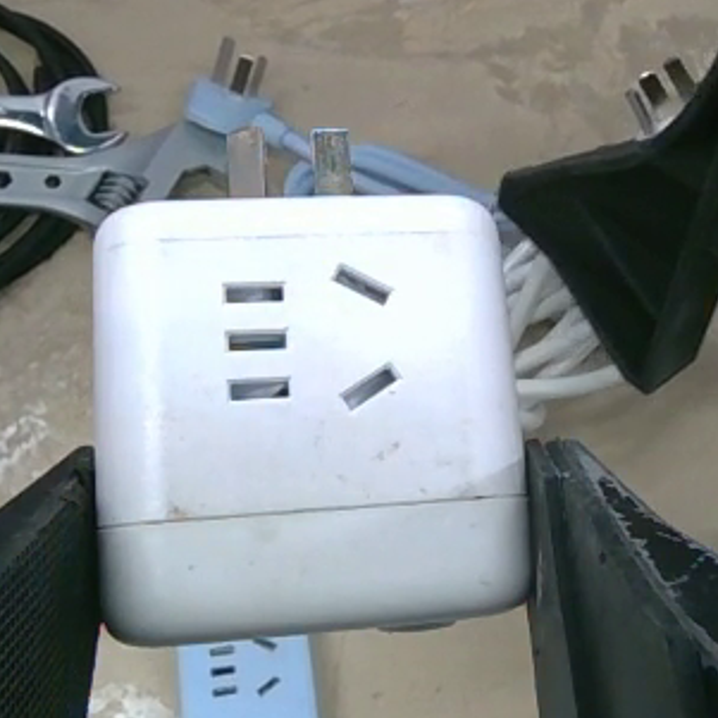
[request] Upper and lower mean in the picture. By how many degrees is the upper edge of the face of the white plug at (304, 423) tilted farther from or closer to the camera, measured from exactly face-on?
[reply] 7 degrees farther from the camera
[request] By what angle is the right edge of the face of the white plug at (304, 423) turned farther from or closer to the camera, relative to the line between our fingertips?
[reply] 7 degrees farther from the camera
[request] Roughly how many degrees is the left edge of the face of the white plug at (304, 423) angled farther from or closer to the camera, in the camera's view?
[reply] 3 degrees closer to the camera
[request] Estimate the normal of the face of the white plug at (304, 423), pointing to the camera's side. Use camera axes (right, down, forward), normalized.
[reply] x=0.11, y=-0.17, z=-0.98
